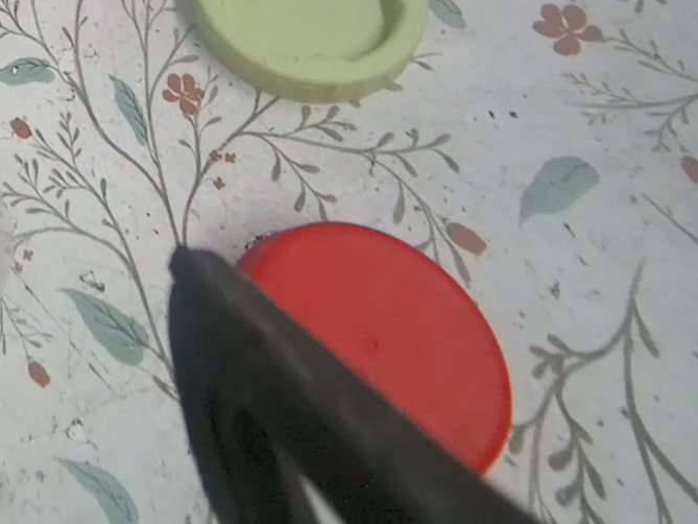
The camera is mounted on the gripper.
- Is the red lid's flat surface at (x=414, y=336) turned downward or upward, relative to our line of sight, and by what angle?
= 11 deg upward
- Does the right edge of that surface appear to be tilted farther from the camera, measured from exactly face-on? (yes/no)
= Yes
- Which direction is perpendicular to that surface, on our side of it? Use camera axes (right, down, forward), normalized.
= (0.13, -0.24, -0.96)
